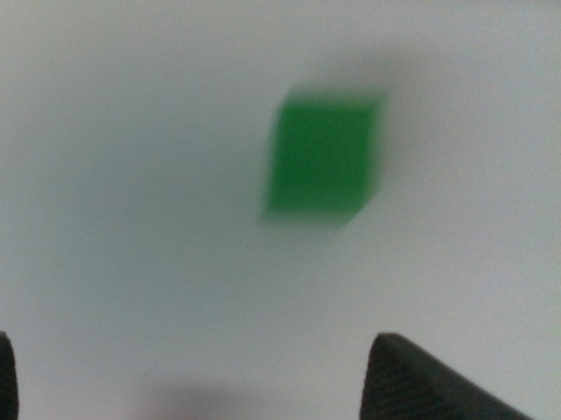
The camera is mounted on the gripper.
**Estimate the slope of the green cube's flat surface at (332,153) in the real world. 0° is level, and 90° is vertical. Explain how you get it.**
Normal (right, down, forward): [0.11, -0.06, -0.99]
Up: [0.12, -0.16, -0.98]
Result: 6°.

